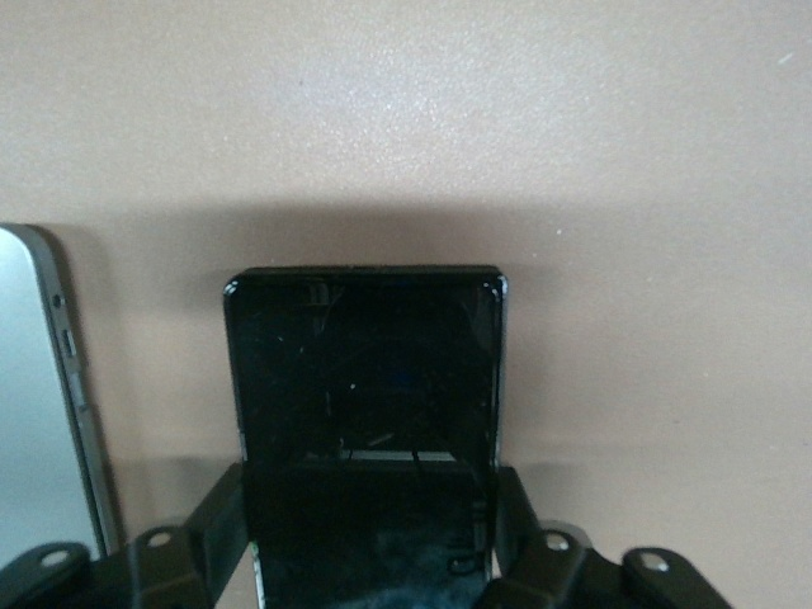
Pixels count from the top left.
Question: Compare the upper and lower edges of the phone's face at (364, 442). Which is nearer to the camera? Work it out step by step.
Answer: Normal (right, down, forward): x=-0.03, y=0.21, z=-0.98
Result: Upper

